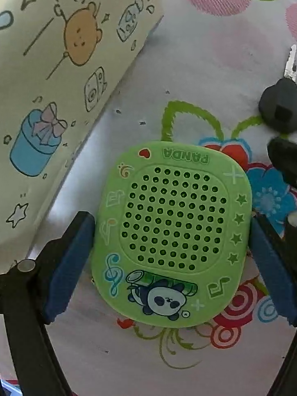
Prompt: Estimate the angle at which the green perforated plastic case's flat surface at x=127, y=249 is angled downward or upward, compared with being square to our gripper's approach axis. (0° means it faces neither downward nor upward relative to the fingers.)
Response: up by 35 degrees

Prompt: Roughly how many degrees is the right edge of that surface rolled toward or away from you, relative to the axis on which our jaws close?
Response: toward by 3 degrees

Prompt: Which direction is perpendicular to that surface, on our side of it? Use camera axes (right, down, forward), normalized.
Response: x=-0.13, y=-0.15, z=-0.98

